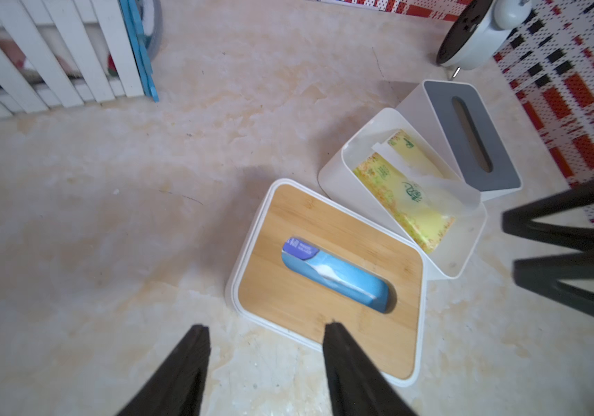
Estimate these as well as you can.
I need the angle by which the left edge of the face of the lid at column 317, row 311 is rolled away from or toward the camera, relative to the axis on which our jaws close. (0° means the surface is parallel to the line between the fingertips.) toward by 15 deg
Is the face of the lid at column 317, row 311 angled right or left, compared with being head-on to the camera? right
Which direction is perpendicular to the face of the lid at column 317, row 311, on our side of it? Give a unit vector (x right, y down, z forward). [0.38, -0.31, -0.87]
